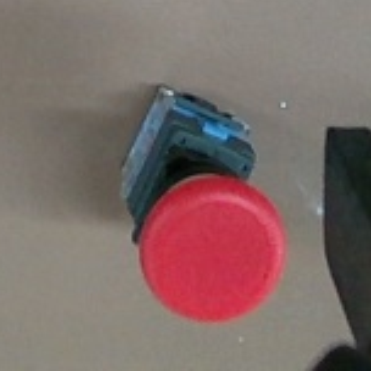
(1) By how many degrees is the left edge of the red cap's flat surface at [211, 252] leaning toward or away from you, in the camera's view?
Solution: Toward me by 11°.
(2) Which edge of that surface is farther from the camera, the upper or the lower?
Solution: The lower edge.
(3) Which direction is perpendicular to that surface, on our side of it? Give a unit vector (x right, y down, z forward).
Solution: x=0.15, y=0.39, z=-0.91
